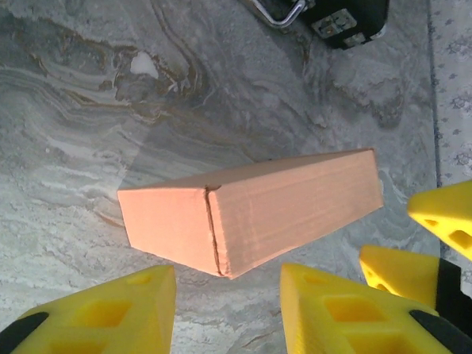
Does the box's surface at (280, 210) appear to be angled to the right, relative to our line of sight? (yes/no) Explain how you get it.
Normal (right, down, forward): x=0.66, y=-0.05, z=-0.75
Result: Yes.

